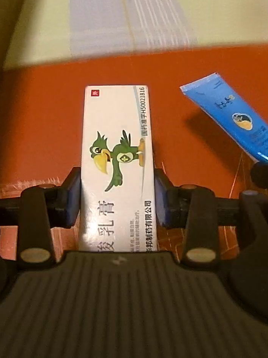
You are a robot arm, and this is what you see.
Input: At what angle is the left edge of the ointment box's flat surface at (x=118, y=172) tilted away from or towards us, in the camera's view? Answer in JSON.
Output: {"direction": "towards", "degrees": 1}
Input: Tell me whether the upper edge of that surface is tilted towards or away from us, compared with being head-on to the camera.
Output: away
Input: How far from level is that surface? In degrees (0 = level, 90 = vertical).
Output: 4°
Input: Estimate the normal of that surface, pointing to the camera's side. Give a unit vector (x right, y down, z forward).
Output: [0.06, -0.25, -0.97]
